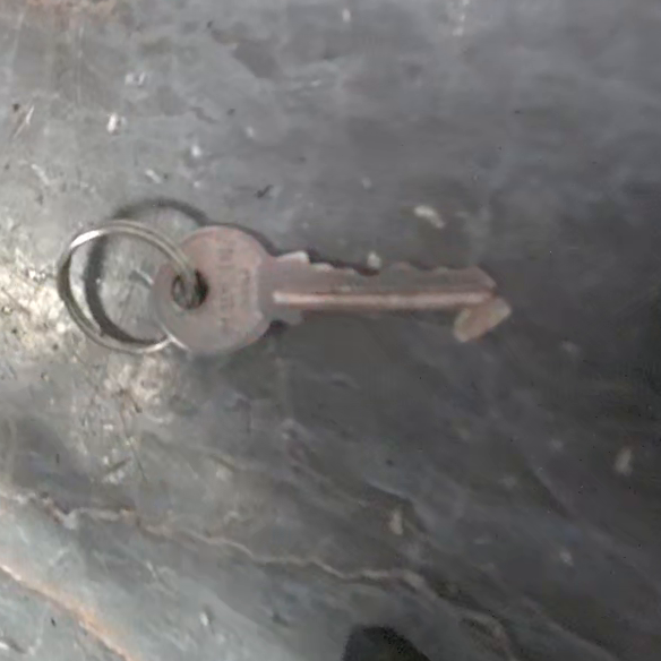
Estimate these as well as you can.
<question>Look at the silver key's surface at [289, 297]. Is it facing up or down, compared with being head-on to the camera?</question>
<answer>down</answer>
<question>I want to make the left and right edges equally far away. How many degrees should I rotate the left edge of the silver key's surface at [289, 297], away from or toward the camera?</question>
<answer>turn it toward the camera by 10°</answer>
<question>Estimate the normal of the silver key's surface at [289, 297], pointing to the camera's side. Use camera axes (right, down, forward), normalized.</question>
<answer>[-0.12, 0.24, -0.96]</answer>
